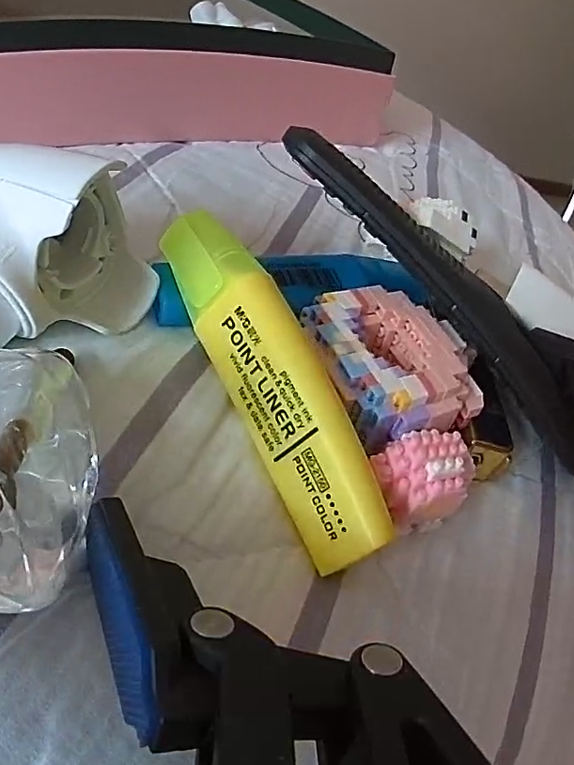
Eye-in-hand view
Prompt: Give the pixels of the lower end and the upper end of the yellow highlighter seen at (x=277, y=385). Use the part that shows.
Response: (x=359, y=560) and (x=177, y=218)

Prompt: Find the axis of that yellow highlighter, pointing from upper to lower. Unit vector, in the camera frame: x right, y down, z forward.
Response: [0.47, 0.83, -0.30]

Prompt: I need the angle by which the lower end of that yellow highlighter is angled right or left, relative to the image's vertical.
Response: 28° right.

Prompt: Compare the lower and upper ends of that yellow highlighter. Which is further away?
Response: Upper.

